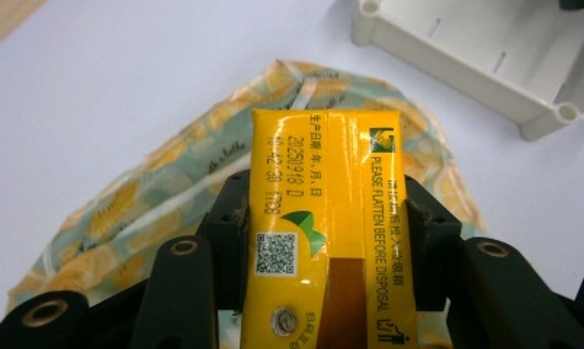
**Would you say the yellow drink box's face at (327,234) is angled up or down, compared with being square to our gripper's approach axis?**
up

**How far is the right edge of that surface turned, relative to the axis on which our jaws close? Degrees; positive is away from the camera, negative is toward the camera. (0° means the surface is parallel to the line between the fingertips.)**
1

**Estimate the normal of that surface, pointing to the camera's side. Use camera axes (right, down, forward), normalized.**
x=0.02, y=-0.30, z=-0.95

